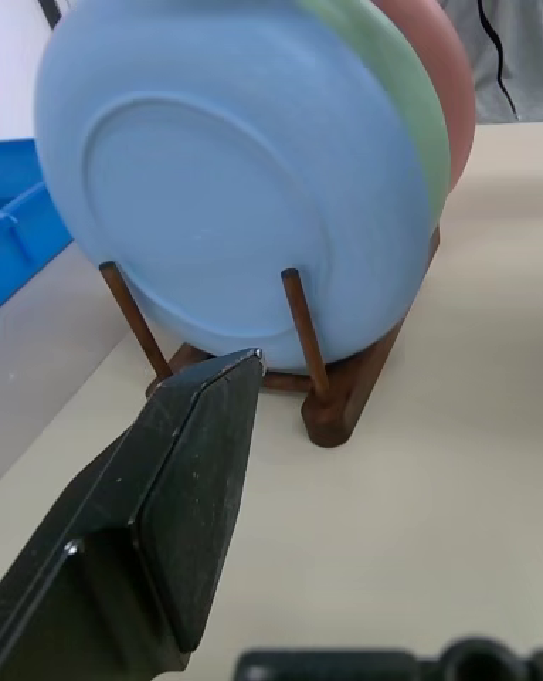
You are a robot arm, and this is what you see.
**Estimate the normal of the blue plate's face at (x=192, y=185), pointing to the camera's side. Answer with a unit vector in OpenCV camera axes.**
[-0.40, 0.63, -0.67]

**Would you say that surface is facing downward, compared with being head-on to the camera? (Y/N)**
Y

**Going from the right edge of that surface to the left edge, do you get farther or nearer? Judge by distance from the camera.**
Farther

